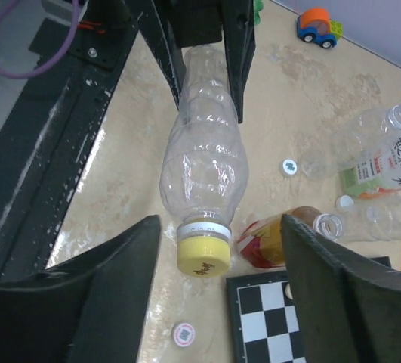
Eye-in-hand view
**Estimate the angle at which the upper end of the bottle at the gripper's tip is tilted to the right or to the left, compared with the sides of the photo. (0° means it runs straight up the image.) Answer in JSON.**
{"direction": "right", "degrees": 2}

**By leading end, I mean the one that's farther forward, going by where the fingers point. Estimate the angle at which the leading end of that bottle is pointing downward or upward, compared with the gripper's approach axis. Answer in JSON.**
{"direction": "up", "degrees": 9}

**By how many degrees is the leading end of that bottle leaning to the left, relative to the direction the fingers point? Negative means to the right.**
0

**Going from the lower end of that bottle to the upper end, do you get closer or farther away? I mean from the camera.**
farther away

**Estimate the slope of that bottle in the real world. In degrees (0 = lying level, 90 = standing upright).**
13°

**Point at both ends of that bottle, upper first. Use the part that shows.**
208,45 and 202,277

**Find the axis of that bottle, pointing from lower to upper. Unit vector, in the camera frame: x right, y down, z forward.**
x=0.03, y=-0.85, z=0.52

